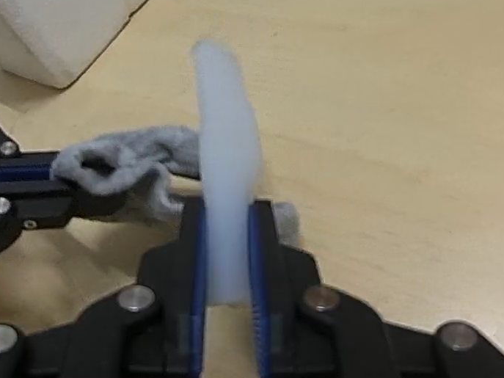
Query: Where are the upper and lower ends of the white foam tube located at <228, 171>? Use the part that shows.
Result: <222, 38> and <233, 303>
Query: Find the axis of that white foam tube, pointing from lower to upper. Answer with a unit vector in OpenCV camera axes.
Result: x=-0.07, y=-0.85, z=0.52
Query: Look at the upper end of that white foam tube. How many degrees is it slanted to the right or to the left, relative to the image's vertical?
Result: 2° to the left
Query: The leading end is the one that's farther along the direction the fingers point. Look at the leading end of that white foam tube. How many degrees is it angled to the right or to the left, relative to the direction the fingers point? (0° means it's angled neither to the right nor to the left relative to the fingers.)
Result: 2° to the left
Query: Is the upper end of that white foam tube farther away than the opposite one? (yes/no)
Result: yes
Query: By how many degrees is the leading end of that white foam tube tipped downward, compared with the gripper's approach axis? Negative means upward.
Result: -32
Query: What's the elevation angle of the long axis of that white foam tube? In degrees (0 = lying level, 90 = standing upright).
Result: 3°
